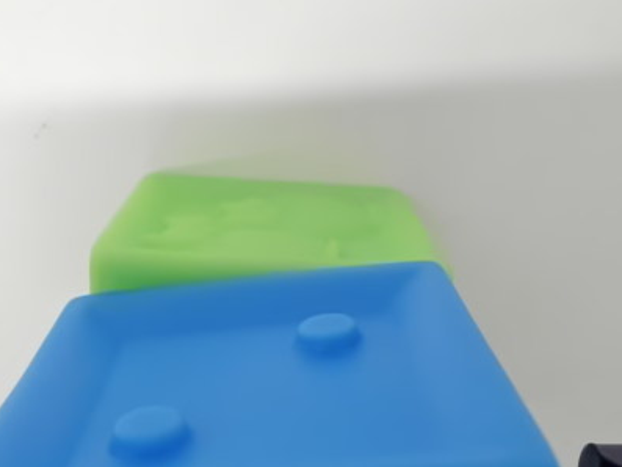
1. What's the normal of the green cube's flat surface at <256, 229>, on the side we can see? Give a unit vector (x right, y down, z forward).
[0.08, -0.95, -0.30]
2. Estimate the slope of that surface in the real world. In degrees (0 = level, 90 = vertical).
88°
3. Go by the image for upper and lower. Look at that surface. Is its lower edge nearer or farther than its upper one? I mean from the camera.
nearer
